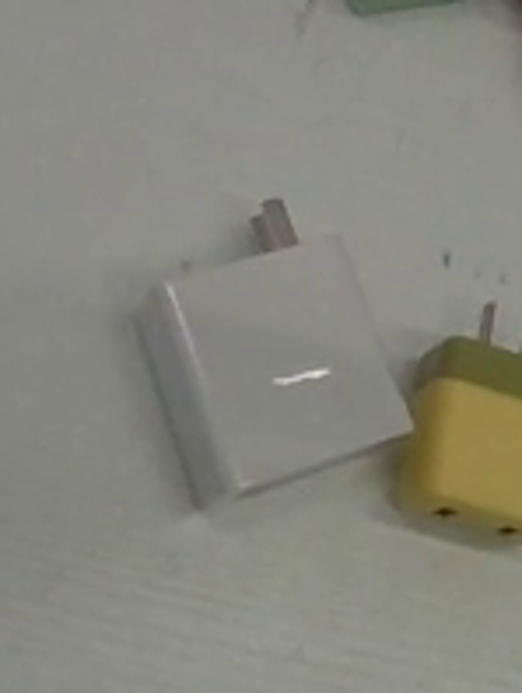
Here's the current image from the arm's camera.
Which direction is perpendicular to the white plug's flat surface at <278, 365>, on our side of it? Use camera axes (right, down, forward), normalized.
(0.24, -0.28, -0.93)
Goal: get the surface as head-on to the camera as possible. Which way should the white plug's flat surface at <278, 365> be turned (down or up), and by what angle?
turn it 16 degrees down
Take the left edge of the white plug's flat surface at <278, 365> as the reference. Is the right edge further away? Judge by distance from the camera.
yes
